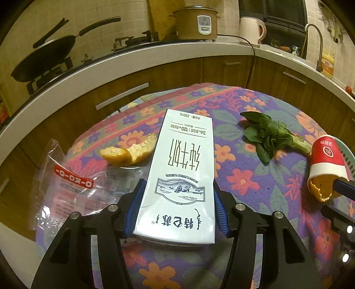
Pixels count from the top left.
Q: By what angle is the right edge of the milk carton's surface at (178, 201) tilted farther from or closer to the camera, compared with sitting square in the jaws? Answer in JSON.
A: {"direction": "farther", "degrees": 7}
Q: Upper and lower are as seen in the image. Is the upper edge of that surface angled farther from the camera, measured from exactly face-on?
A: yes
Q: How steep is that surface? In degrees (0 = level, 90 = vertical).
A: 13 degrees
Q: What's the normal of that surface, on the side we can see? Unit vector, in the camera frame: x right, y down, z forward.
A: x=0.13, y=-0.69, z=-0.72
